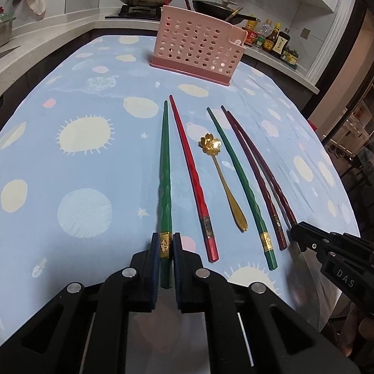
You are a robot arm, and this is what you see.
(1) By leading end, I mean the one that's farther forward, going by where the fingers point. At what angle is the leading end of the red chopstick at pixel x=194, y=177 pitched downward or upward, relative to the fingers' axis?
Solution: 45 degrees upward
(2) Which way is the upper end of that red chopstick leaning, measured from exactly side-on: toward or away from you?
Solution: away from me
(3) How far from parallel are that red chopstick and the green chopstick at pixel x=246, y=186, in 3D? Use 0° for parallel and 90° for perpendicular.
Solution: 2 degrees
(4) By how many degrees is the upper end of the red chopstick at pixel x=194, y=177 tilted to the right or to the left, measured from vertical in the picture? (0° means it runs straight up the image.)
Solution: 15 degrees to the left
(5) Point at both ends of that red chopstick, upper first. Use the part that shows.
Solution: x=170, y=95 and x=214, y=262
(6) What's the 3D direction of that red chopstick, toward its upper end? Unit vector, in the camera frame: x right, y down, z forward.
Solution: x=-0.19, y=-0.85, z=0.49
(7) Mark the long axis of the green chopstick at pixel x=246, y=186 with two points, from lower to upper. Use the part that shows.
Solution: x=273, y=269 and x=207, y=107
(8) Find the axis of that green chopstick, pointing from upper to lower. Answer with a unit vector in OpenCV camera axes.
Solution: x=0.22, y=0.85, z=-0.48
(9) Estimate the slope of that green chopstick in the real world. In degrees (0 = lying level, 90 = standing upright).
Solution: 1 degree
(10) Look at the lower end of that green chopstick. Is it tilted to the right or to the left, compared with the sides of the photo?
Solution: to the right
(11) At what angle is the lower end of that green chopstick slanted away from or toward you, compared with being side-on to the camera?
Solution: 29 degrees toward me
